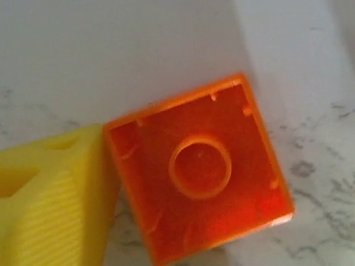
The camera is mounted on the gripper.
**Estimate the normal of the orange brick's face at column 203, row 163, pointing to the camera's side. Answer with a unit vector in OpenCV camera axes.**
(-0.22, 0.08, -0.97)

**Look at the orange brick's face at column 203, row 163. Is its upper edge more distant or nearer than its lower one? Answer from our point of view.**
Nearer.

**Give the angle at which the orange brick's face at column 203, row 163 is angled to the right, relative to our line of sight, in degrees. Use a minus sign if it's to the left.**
-9

